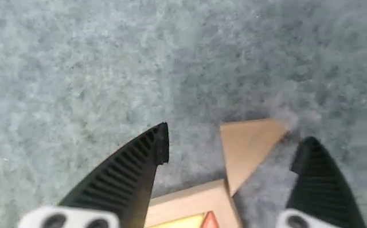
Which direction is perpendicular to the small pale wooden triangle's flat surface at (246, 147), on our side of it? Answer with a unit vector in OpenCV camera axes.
x=-0.24, y=0.19, z=-0.95

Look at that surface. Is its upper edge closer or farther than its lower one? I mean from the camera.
closer

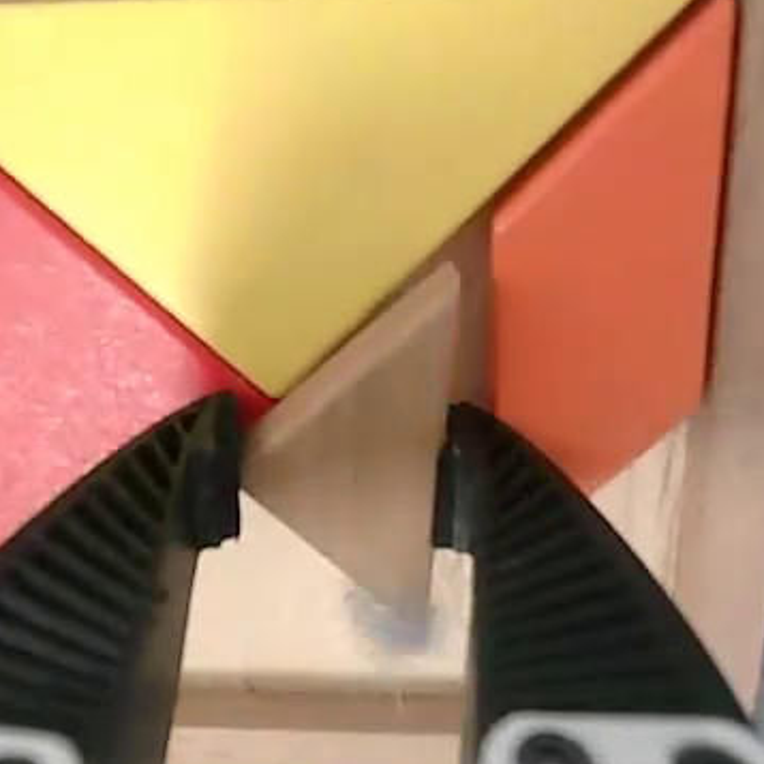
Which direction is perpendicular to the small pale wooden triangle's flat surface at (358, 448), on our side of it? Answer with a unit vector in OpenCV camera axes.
x=0.01, y=0.37, z=-0.93

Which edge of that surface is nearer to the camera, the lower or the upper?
upper

